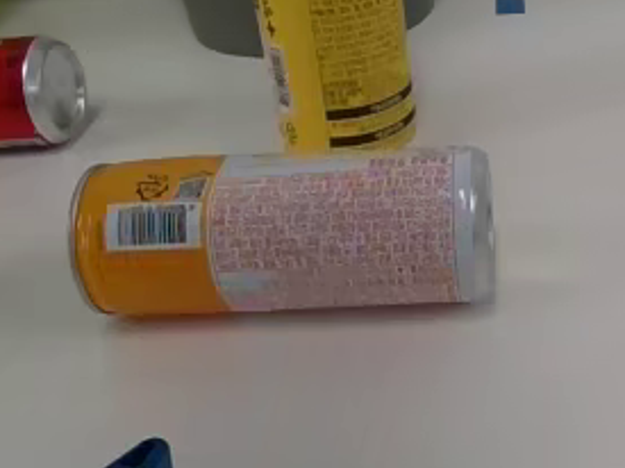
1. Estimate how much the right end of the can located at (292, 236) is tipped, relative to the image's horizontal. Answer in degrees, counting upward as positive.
0
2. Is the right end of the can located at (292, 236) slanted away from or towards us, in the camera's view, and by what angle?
16 degrees towards
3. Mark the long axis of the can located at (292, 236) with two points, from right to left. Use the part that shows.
(494, 235) and (69, 237)
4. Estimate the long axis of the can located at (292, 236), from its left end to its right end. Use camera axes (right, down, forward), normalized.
x=0.97, y=0.00, z=-0.24
